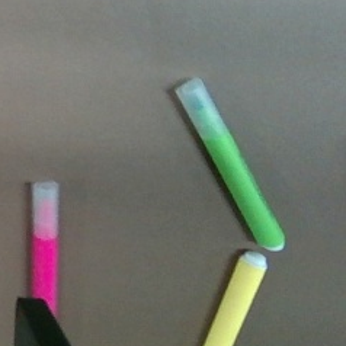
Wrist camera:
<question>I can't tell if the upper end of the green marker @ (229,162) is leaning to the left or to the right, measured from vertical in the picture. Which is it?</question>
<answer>Left</answer>
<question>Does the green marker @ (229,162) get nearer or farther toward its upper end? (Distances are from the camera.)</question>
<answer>Nearer</answer>
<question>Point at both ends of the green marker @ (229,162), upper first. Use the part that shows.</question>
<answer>(187,81) and (275,251)</answer>
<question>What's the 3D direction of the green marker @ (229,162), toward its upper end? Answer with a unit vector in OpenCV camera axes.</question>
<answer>(-0.36, -0.75, -0.56)</answer>
